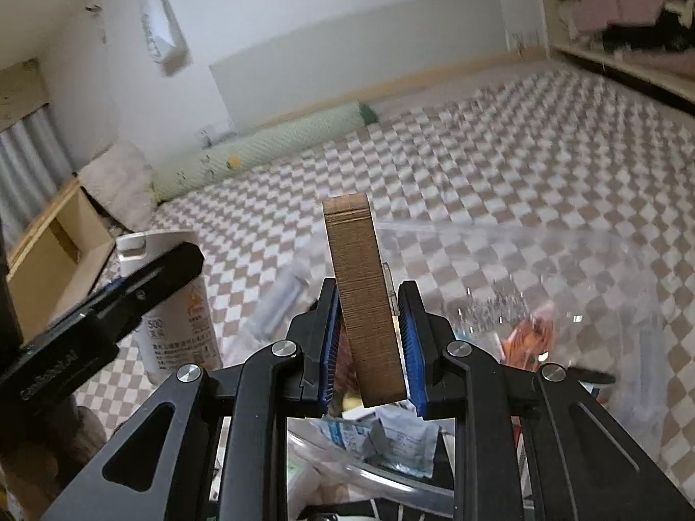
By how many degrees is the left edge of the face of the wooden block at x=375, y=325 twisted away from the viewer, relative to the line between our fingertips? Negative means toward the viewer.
0
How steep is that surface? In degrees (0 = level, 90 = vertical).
44°
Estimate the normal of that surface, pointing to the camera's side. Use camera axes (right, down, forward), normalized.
x=-0.07, y=0.01, z=-1.00
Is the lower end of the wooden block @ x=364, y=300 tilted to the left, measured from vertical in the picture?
no
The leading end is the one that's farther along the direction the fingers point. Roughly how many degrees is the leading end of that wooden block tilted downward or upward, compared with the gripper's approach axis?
upward by 66°
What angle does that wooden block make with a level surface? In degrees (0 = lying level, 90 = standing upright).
42°
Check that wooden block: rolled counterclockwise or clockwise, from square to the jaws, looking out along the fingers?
counterclockwise
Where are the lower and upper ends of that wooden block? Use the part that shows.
x=387, y=403 and x=343, y=195
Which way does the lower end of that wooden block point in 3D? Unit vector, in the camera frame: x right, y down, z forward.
x=0.20, y=0.98, z=-0.01
